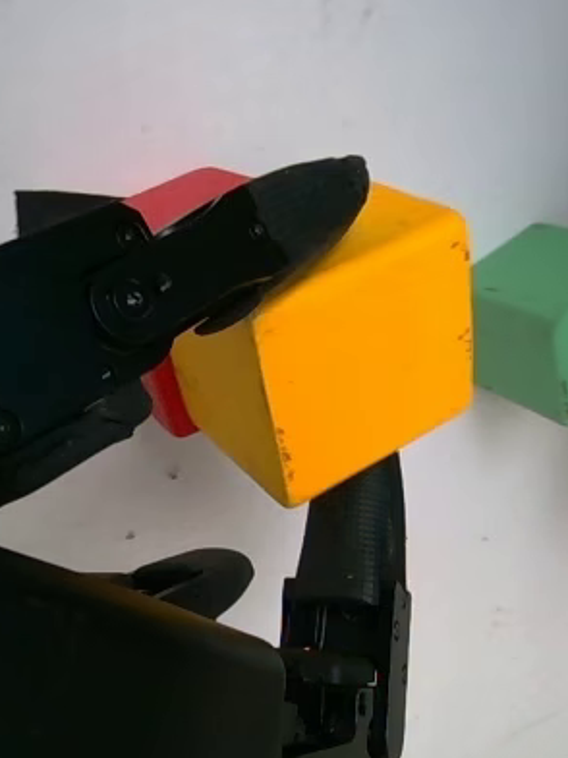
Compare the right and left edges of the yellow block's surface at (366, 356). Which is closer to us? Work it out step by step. Normal (right, down, forward): (0.54, 0.31, -0.78)
Result: left
